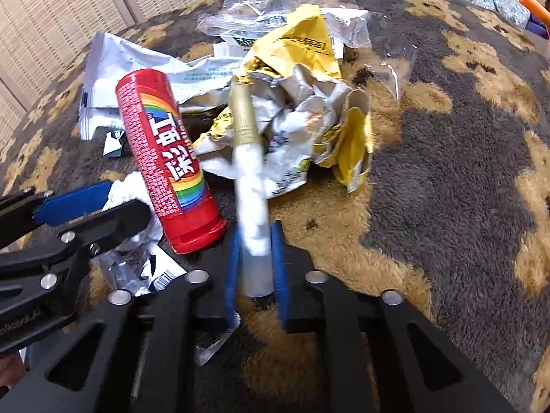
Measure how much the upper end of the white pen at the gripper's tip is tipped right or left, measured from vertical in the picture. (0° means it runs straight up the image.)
5 degrees left

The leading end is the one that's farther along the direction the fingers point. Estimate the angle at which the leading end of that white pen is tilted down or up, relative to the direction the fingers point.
66 degrees up

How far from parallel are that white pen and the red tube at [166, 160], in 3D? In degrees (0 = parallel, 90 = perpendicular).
21 degrees

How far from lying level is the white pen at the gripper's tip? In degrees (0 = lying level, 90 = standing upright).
27 degrees

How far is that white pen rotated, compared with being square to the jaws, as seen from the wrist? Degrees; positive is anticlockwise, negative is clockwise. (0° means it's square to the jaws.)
6

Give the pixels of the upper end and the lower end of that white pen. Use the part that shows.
[241, 79] and [260, 298]

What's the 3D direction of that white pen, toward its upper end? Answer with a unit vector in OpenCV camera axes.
[-0.09, -1.00, 0.00]

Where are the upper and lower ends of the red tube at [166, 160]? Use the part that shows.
[135, 70] and [204, 249]

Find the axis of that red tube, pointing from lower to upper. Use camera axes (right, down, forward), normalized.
[-0.35, -0.90, -0.24]

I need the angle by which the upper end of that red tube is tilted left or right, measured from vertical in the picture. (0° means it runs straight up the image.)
21 degrees left

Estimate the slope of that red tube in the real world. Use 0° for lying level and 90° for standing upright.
42 degrees

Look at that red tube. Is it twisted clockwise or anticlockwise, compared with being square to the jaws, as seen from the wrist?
Anticlockwise

